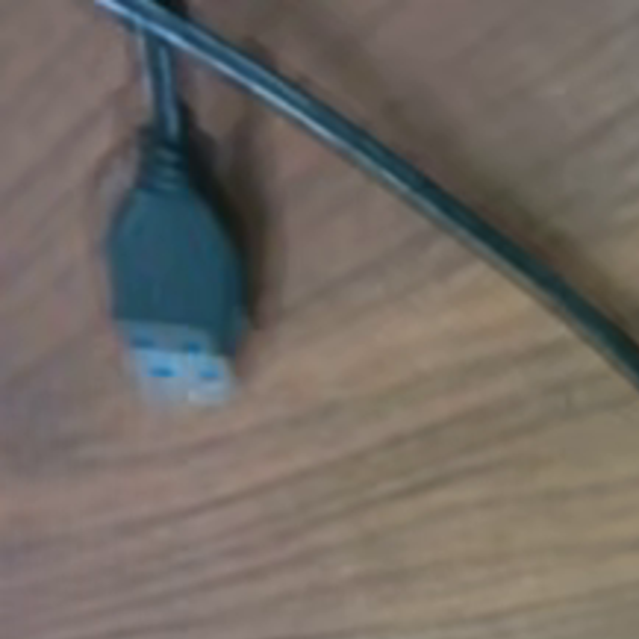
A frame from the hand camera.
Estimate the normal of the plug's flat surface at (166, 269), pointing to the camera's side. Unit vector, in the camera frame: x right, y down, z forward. (-0.60, 0.24, -0.76)
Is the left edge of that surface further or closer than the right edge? further
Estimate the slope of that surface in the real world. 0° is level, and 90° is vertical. 10 degrees
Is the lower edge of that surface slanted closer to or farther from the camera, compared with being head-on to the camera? farther
